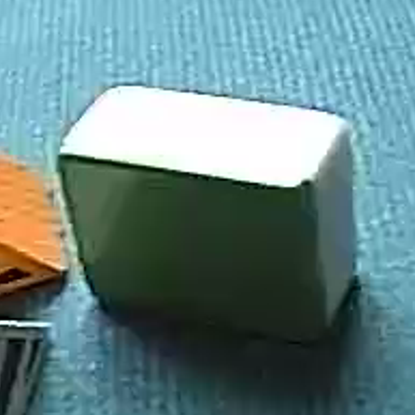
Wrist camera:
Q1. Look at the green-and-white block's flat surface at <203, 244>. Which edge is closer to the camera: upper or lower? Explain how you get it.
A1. Normal (right, down, forward): [-0.37, 0.58, -0.72]
Result: the upper edge

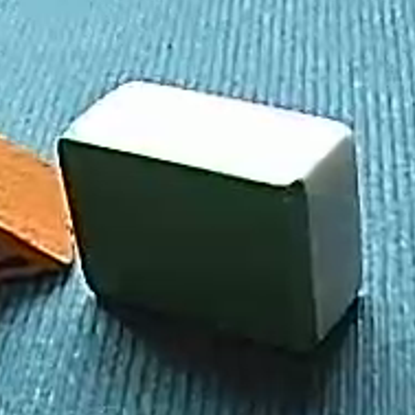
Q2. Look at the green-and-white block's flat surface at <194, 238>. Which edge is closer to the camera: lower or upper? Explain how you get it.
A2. Normal (right, down, forward): [-0.49, 0.50, -0.71]
Result: the upper edge

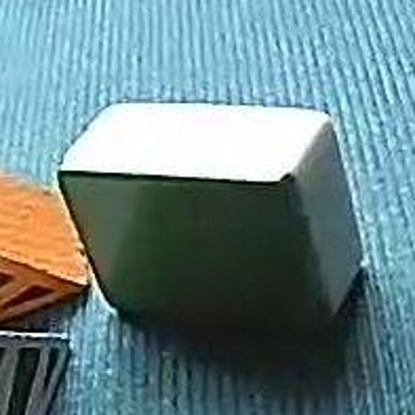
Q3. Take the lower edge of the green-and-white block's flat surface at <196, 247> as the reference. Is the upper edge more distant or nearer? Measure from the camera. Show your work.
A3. Normal (right, down, forward): [-0.39, 0.59, -0.71]
Result: nearer

